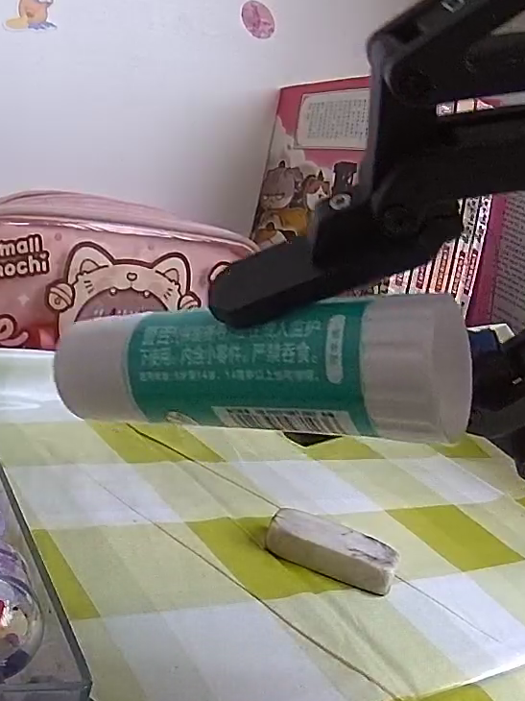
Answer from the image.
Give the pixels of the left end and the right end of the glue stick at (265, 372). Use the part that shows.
(54, 380) and (472, 374)
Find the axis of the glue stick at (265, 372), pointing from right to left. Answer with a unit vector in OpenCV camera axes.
x=-0.89, y=0.06, z=0.46
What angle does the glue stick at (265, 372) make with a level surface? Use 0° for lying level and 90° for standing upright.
17°
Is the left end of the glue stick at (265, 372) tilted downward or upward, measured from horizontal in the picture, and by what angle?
down by 1°
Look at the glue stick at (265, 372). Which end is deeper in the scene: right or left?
left
